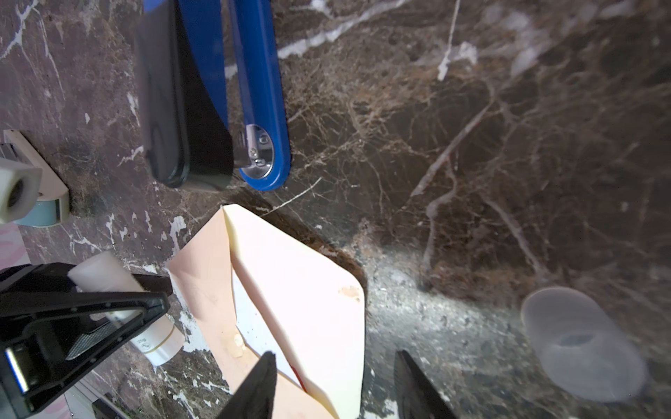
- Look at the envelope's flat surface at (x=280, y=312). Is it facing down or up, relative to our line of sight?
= down
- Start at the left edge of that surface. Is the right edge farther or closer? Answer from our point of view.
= closer
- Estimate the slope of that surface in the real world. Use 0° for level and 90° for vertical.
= 1°
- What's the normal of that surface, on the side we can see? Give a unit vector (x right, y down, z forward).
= (-0.41, 0.22, -0.88)
